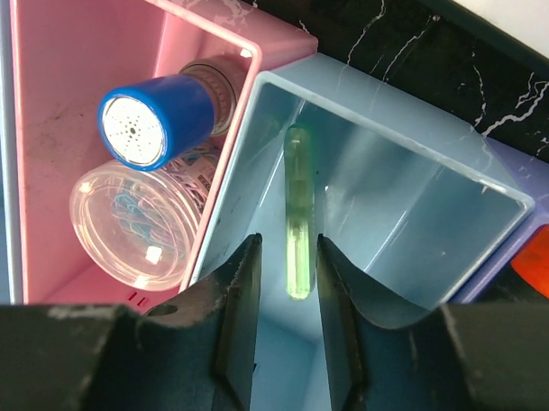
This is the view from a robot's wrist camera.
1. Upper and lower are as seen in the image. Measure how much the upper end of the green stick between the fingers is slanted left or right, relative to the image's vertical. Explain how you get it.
Ends: upper x=297, y=124; lower x=301, y=299
Result: left by 1 degree
